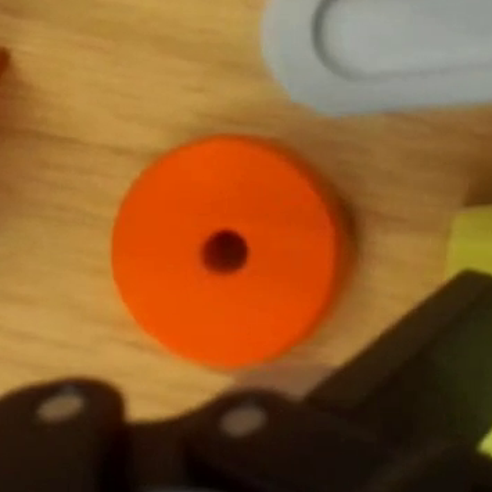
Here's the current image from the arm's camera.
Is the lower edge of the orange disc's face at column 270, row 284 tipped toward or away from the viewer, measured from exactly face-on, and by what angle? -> Away by 12°.
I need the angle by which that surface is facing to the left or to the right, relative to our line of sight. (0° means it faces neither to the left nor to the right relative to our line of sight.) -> Left by 12°.
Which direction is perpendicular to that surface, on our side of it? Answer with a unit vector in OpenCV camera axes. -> (-0.22, 0.17, -0.96)
